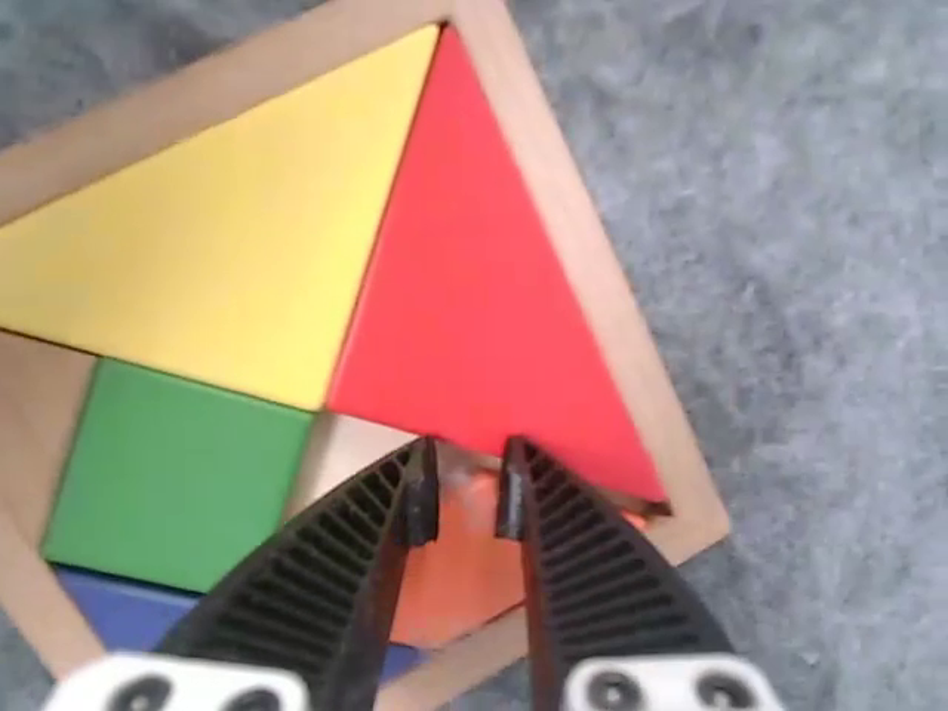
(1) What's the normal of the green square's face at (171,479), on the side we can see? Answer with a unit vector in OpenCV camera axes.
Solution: x=0.16, y=0.12, z=-0.98
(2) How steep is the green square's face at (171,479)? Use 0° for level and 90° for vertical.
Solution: 1°
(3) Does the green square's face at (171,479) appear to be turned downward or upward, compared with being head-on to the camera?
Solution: Down
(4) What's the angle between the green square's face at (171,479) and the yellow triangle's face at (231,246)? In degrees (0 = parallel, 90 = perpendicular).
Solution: 3°
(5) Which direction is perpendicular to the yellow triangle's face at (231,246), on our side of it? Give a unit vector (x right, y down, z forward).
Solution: x=0.17, y=0.08, z=-0.98
